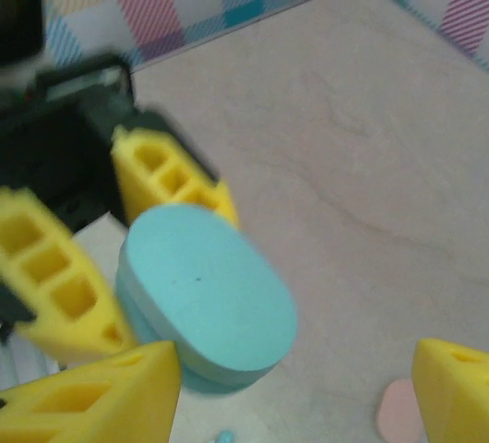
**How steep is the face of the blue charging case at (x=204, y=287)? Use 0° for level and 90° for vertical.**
27°

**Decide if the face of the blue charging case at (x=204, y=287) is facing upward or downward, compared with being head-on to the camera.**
Up

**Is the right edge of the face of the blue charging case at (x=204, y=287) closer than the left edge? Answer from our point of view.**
No

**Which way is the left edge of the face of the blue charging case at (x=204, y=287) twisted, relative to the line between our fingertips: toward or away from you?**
Toward

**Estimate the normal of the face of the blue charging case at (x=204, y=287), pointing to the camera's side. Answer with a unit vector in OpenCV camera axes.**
x=0.28, y=-0.63, z=-0.73

